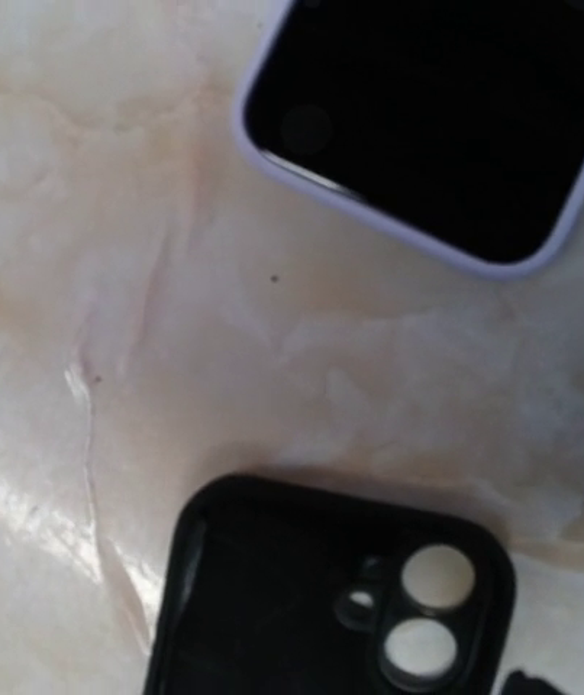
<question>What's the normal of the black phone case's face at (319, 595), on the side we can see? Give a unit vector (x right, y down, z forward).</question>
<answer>(-0.01, 0.05, -1.00)</answer>
